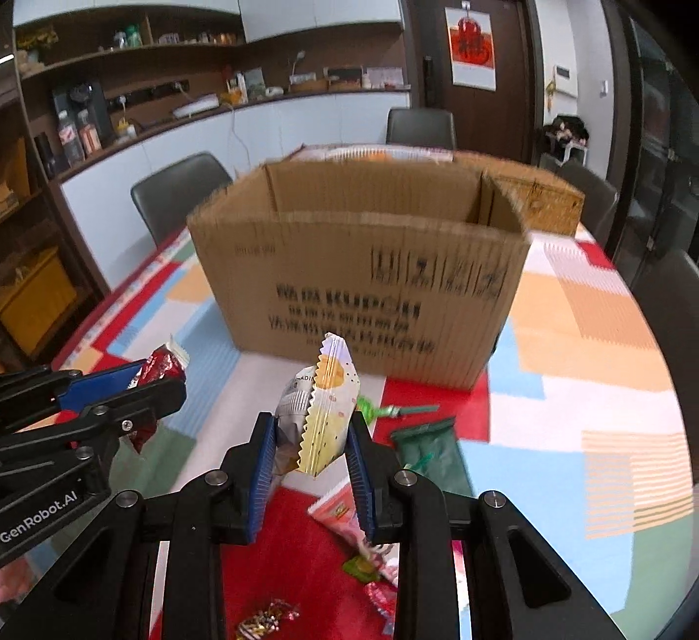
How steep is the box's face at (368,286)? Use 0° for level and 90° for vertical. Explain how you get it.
Normal (right, down, forward): x=-0.24, y=0.70, z=-0.68
Up: x=-0.04, y=-0.73, z=-0.69
Result: 88 degrees
